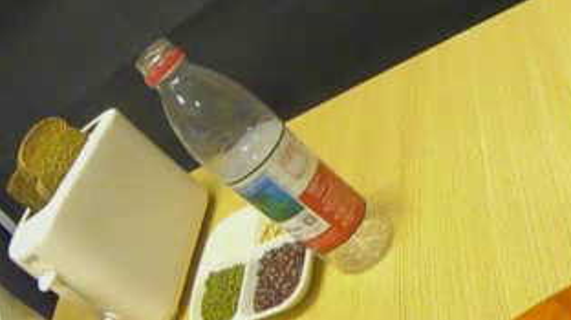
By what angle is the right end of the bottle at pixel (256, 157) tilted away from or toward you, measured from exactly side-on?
away by 12 degrees
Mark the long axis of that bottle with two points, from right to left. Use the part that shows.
(376, 256) and (150, 48)
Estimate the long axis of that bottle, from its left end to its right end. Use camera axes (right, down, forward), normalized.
[0.70, 0.68, 0.23]
